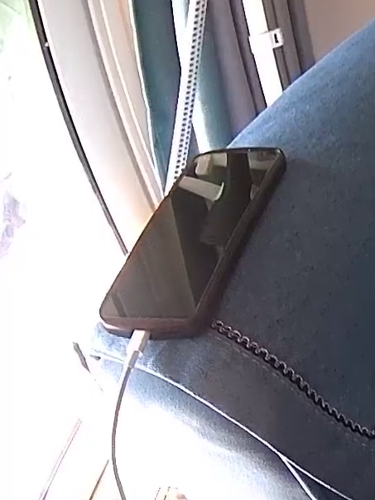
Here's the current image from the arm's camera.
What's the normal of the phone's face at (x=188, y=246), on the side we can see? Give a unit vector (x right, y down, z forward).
(-0.29, -0.75, -0.59)
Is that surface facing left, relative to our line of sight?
yep
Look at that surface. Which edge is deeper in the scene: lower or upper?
upper
